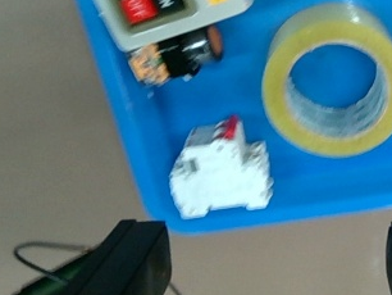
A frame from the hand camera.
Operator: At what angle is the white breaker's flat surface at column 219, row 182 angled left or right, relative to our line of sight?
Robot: left by 7 degrees
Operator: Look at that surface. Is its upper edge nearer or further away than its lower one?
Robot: nearer
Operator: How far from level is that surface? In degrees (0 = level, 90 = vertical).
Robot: 5 degrees
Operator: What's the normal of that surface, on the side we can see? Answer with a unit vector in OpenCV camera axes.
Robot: [-0.15, 0.46, -0.88]
